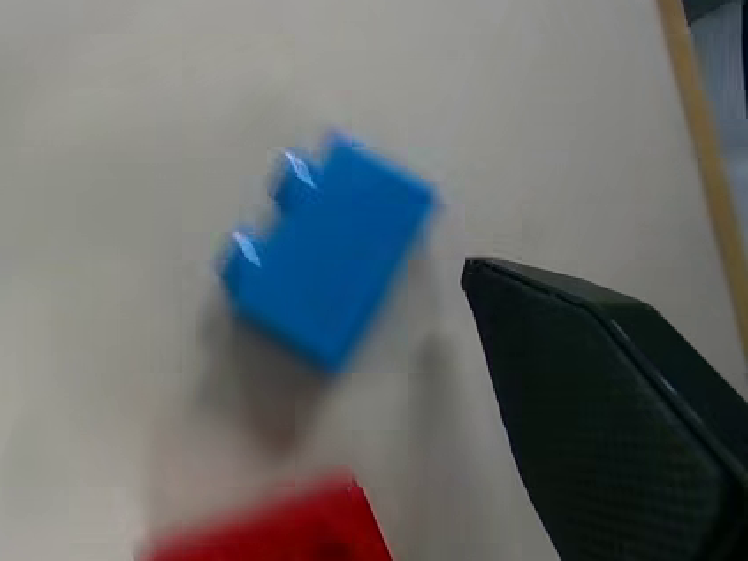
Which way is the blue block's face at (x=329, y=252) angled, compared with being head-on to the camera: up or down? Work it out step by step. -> Normal (right, down, forward): (0.10, -0.23, -0.97)
Result: Up.
